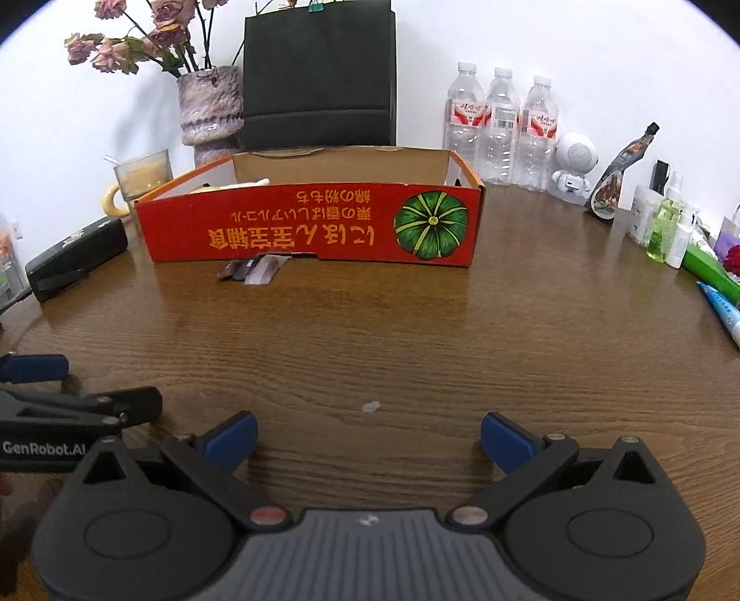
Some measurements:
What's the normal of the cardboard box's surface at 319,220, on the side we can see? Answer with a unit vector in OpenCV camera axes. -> [-0.11, 0.59, -0.80]
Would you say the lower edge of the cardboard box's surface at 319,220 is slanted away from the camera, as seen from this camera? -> yes
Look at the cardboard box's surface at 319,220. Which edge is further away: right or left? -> the left edge
